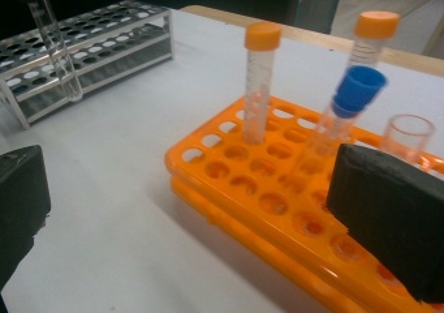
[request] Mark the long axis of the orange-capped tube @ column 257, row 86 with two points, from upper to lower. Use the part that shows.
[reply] column 264, row 23 and column 252, row 143
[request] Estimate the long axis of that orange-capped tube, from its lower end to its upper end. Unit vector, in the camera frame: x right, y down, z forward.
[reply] (0.01, -0.73, -0.68)
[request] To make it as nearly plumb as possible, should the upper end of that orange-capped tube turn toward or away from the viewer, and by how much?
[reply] turn it 1 degree toward the viewer
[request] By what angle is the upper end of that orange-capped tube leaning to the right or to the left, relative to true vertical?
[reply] 2 degrees left
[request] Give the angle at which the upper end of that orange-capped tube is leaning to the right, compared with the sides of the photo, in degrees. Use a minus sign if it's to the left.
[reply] 6
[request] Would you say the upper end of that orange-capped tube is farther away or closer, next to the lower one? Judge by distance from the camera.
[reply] closer
